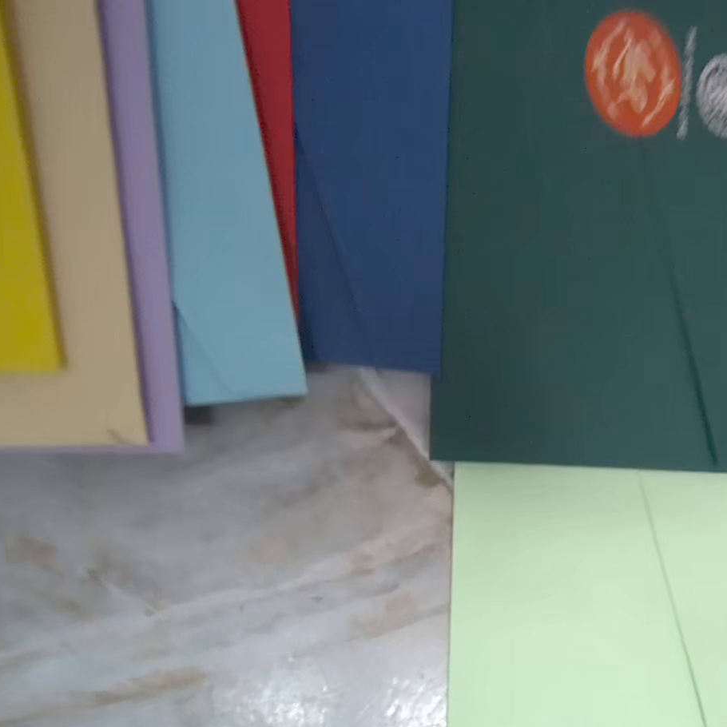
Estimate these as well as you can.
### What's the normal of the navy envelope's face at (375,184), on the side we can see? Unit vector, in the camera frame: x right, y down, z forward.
(-0.13, -0.06, -0.99)

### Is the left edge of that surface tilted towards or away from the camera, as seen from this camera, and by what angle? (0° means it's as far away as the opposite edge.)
Away by 5°.

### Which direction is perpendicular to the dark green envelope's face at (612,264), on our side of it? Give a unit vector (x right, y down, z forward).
(-0.12, -0.07, -0.99)

